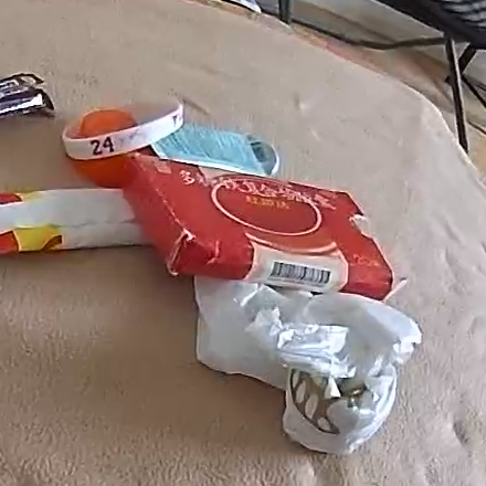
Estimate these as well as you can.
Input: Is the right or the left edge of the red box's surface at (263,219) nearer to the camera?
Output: left
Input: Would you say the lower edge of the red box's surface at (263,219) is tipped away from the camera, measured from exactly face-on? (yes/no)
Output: no
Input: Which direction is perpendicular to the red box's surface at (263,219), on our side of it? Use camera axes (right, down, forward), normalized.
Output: [0.43, -0.78, -0.47]
